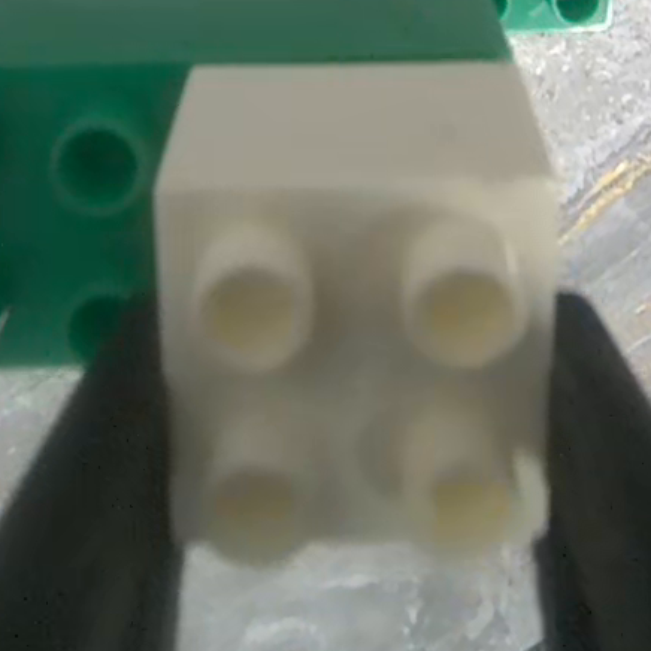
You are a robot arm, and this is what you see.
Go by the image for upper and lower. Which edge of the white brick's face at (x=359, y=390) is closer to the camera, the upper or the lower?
the upper edge
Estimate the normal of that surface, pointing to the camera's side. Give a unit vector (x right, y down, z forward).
x=-0.02, y=0.44, z=-0.90
